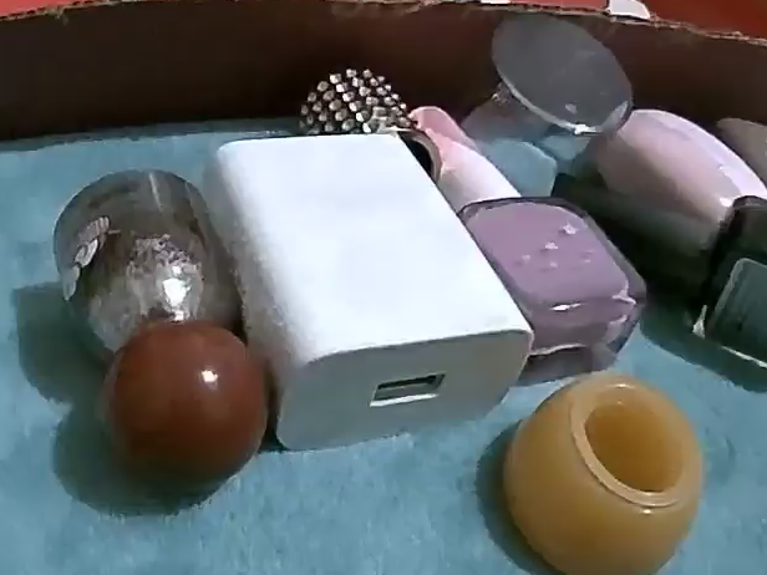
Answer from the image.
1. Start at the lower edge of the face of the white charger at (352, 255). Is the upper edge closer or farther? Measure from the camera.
Farther.
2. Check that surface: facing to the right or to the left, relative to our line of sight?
Right.
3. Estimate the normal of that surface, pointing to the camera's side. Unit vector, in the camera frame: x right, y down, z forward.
(0.21, -0.72, -0.66)
